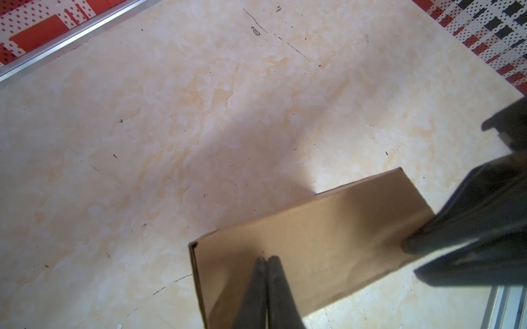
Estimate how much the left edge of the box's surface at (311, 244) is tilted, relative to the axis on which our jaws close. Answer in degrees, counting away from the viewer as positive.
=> -7
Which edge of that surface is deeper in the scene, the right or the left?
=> Right.
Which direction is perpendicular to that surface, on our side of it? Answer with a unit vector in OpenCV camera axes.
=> (0.11, -0.39, -0.92)
